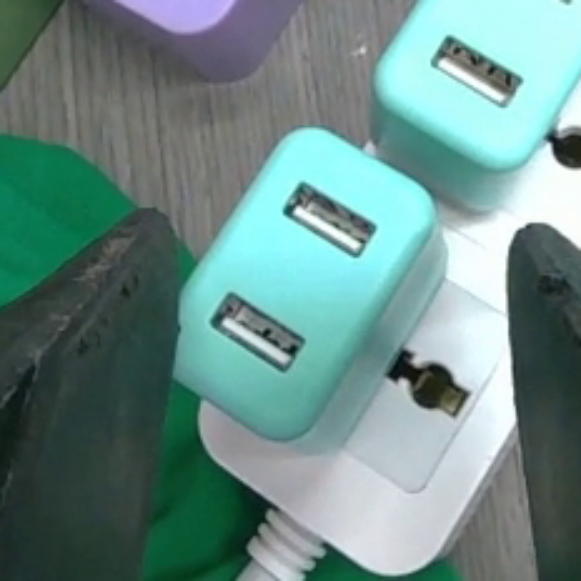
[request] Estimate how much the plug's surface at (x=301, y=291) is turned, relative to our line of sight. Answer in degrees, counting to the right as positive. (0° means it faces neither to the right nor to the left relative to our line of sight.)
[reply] -9
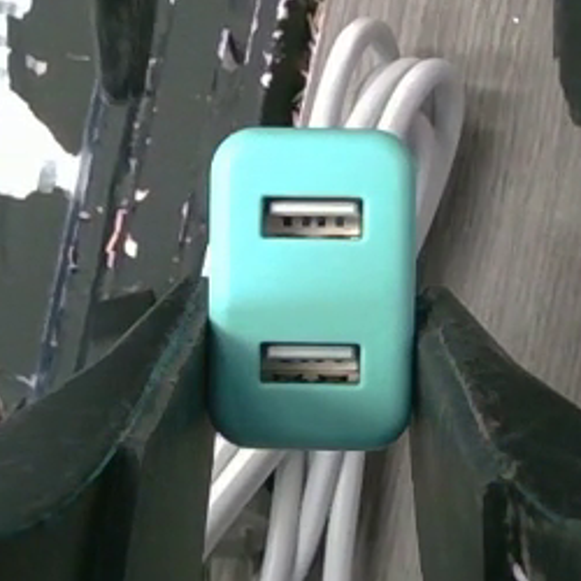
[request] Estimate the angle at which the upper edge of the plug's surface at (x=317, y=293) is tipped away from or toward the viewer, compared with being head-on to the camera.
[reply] 6° toward the viewer.
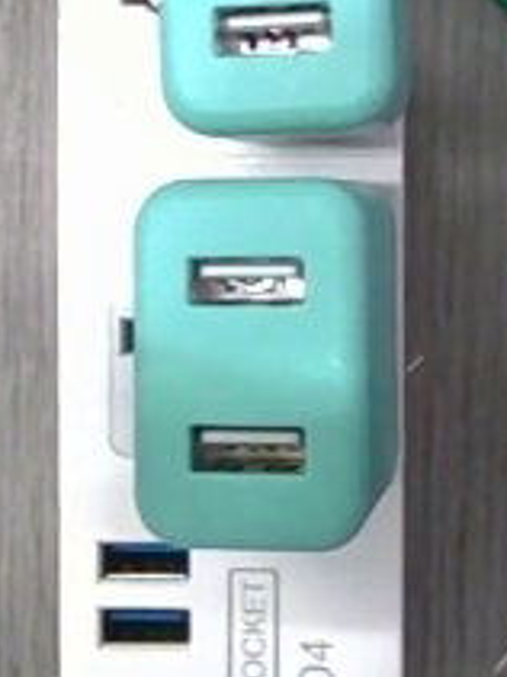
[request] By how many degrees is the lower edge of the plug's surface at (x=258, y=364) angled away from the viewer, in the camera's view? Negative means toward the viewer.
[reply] 6
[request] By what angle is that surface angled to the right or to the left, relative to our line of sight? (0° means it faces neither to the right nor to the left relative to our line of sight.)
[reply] 8° to the left.
